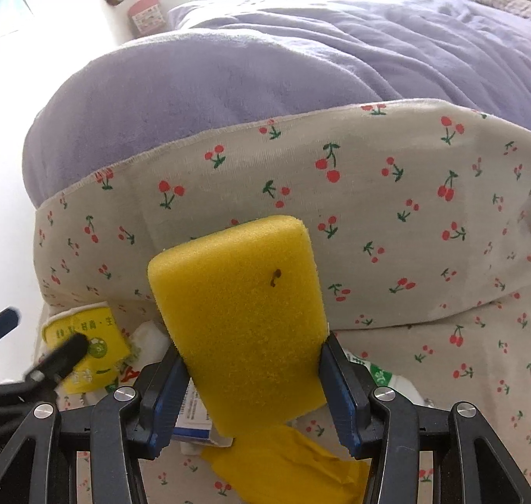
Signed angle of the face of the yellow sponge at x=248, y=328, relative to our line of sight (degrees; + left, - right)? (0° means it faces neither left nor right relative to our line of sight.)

-9

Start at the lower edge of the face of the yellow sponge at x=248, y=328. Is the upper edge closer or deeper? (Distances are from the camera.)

Closer.

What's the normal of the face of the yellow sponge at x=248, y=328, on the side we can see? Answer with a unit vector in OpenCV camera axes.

[0.20, 0.15, -0.97]

